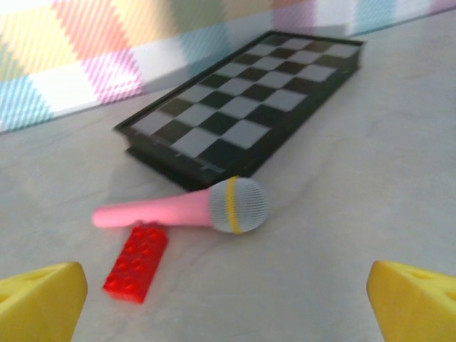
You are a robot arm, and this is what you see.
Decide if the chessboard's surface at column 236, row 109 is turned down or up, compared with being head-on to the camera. up
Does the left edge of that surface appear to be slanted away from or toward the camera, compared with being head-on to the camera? away from the camera
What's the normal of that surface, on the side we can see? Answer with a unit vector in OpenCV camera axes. (-0.14, -0.71, -0.69)
